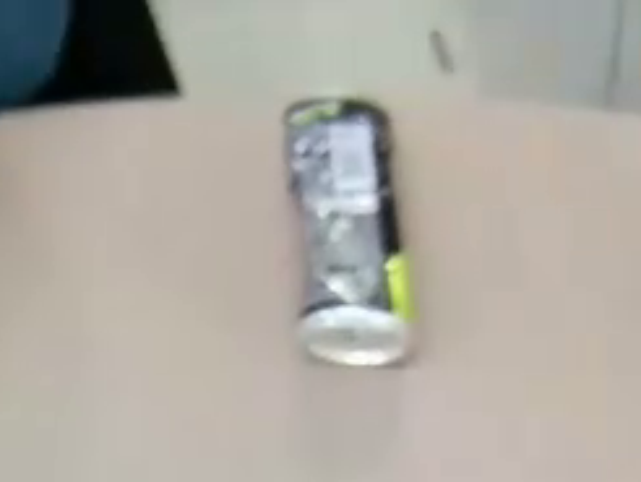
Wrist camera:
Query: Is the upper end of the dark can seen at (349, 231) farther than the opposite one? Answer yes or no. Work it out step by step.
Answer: Ends: upper (333, 97); lower (359, 366)
Axis, lower to upper (right, down, forward): x=-0.04, y=-0.91, z=0.42
Result: Yes
